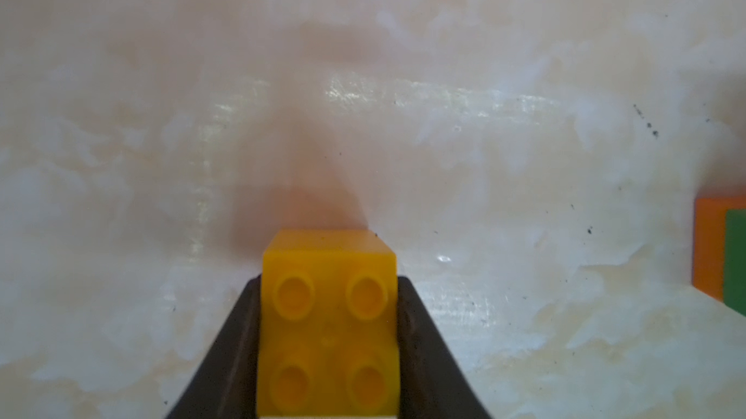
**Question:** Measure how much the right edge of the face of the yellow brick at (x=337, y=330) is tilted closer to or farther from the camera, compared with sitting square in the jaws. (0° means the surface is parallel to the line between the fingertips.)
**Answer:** 3° farther

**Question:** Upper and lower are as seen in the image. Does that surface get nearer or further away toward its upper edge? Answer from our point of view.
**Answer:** Nearer

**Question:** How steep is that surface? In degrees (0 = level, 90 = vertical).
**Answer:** 16°

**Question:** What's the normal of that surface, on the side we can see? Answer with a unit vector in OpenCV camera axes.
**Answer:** [0.17, 0.08, -0.98]

